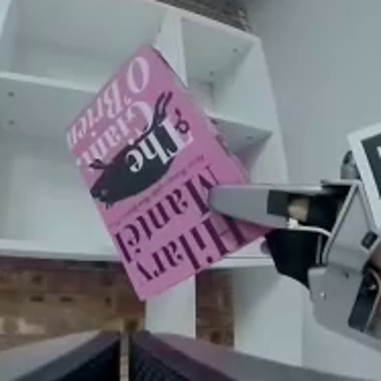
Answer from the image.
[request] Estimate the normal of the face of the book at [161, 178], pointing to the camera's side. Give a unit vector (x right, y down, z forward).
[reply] (-0.41, -0.10, -0.91)
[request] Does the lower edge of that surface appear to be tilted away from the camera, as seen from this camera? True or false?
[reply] false
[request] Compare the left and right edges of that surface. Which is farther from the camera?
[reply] the left edge
